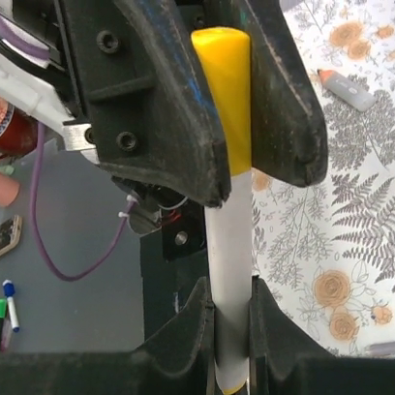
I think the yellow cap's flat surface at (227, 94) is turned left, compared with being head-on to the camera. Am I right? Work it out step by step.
Normal (right, down, forward): [0.09, 0.50, -0.86]
Result: no
